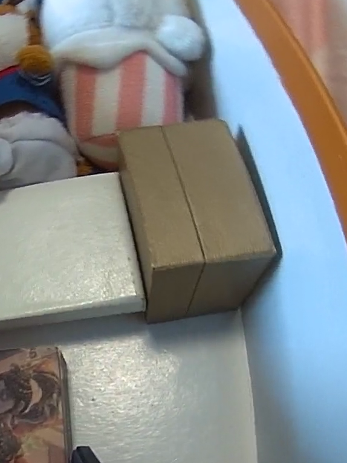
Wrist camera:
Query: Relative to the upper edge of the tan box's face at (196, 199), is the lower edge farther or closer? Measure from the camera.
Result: Closer.
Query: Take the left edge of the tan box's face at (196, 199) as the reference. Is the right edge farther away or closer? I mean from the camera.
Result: Farther away.
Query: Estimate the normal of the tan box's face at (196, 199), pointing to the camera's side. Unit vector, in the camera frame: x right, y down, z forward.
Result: (0.09, -0.46, -0.88)
